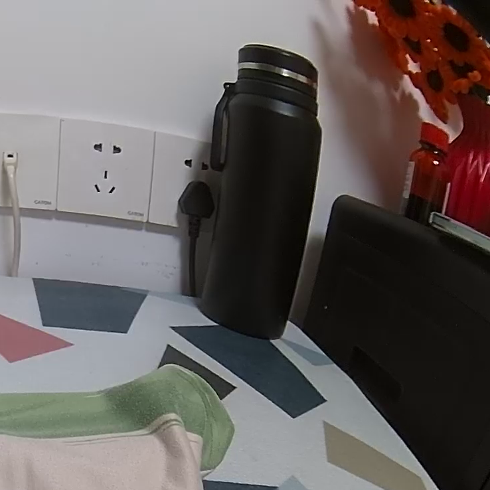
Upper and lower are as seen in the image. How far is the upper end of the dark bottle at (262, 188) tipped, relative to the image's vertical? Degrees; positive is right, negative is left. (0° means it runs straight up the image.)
4
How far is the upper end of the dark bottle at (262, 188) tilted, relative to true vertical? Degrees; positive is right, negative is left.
-4
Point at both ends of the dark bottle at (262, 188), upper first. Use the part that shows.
(264, 45) and (243, 332)
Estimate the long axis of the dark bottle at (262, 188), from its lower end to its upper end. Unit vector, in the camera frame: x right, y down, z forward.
(0.18, -0.98, -0.11)
